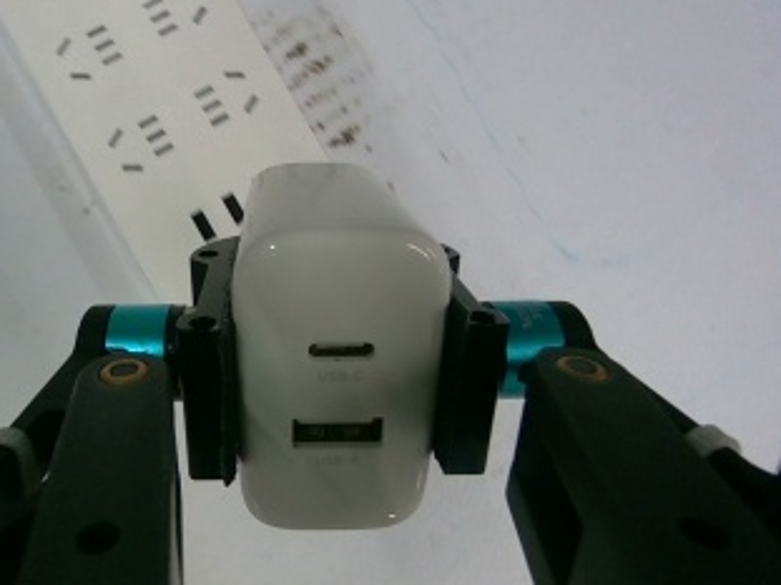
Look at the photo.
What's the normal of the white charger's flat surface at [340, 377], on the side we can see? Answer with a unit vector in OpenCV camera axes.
[0.22, 0.33, -0.92]
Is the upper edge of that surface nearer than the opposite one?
yes
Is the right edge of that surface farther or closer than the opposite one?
farther
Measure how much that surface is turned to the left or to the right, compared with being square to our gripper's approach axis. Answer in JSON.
{"direction": "none", "degrees": 0}
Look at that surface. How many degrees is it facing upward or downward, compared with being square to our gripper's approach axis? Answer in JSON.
{"direction": "none", "degrees": 0}
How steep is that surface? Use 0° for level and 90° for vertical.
21°
